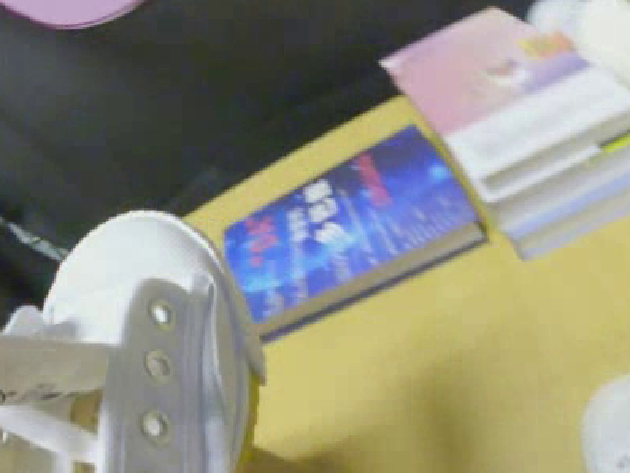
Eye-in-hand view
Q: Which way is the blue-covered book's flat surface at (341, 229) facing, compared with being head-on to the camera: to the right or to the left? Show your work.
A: Normal (right, down, forward): [-0.53, -0.58, -0.63]
Result: Left
